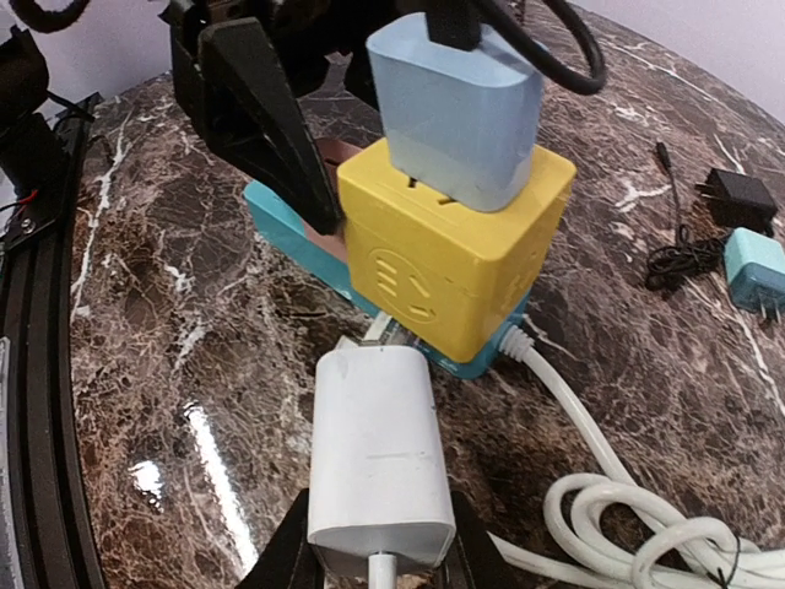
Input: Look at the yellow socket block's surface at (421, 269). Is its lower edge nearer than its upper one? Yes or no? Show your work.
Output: Normal (right, down, forward): [-0.64, 0.60, -0.48]
Result: No.
